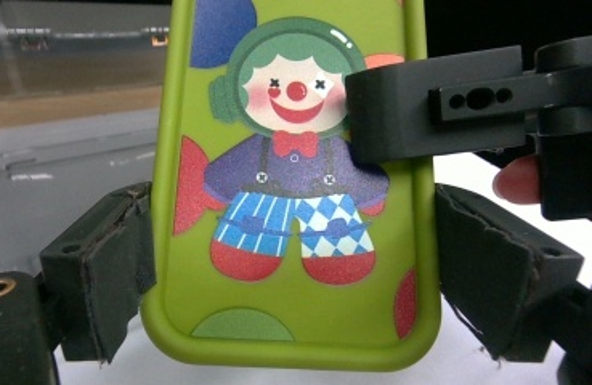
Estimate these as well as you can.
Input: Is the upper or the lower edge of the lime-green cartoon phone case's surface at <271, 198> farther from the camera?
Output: The upper edge.
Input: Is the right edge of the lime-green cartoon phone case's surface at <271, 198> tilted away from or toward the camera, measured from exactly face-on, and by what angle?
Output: 0°.
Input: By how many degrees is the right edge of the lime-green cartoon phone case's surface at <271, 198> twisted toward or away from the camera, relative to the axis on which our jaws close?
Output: 2° toward the camera.
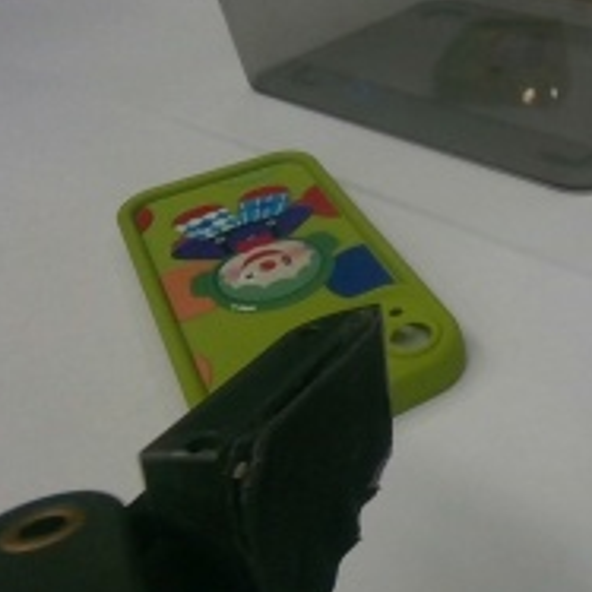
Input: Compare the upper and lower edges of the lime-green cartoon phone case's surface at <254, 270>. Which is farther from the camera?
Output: The upper edge.
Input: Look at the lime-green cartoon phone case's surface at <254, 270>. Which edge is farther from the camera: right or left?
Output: The left edge.
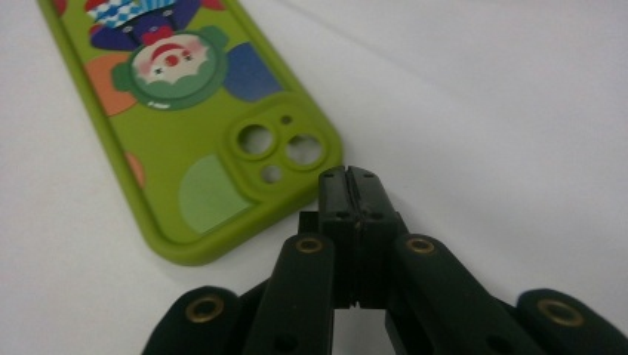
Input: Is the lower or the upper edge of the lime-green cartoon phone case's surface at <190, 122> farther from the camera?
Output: The upper edge.
